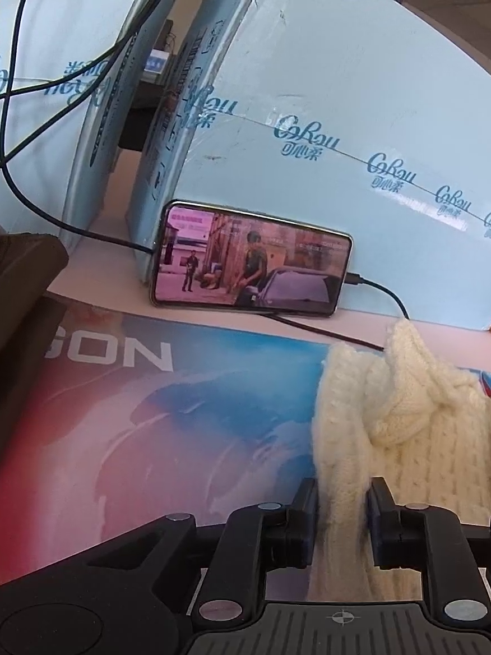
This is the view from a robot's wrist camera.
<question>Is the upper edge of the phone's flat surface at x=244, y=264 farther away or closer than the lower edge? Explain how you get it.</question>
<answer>Normal (right, down, forward): x=0.40, y=0.30, z=-0.87
Result: Closer.</answer>
